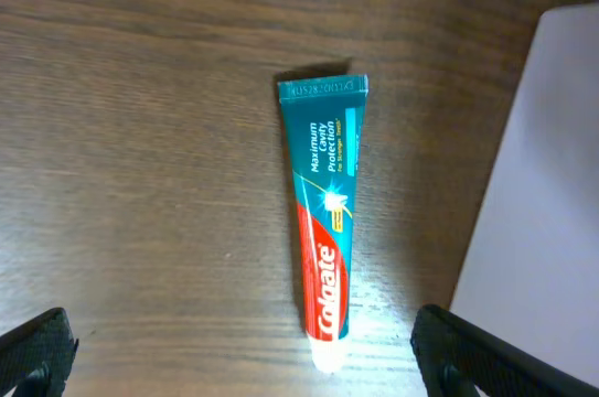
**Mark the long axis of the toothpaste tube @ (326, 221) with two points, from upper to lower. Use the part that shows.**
(324, 77) and (326, 372)

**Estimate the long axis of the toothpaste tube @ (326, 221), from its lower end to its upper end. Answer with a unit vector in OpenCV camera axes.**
[-0.03, -0.95, -0.31]

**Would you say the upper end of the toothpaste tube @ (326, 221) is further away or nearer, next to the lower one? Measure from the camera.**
nearer

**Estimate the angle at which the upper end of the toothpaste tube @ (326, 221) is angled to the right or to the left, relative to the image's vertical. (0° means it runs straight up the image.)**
0 degrees

